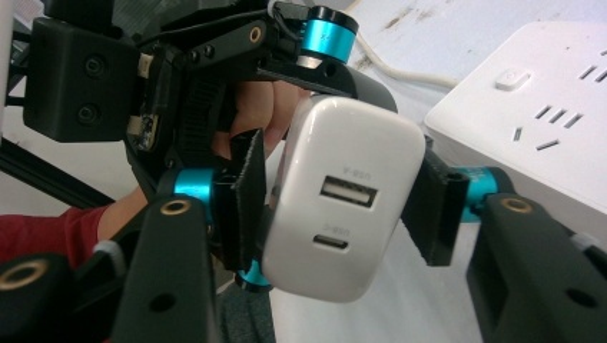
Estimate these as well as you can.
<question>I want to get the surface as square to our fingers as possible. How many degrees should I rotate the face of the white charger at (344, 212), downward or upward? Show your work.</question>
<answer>Normal (right, down, forward): x=0.03, y=0.20, z=-0.98
Fingers: x=-0.01, y=-0.30, z=0.96
Result: Turn it 6 degrees down.</answer>
